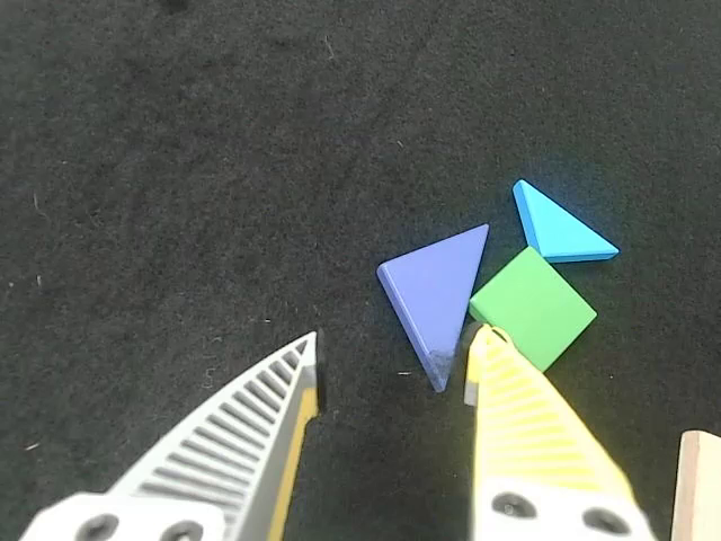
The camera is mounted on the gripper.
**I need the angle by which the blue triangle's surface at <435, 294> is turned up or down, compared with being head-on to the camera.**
17 deg up.

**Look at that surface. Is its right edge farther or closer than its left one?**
Farther.

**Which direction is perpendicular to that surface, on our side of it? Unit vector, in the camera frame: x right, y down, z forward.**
(0.18, -0.32, -0.93)

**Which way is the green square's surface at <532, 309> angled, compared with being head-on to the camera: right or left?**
Right.

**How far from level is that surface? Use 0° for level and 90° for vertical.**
1 deg.

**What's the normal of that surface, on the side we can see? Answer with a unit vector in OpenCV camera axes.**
(0.19, -0.33, -0.92)

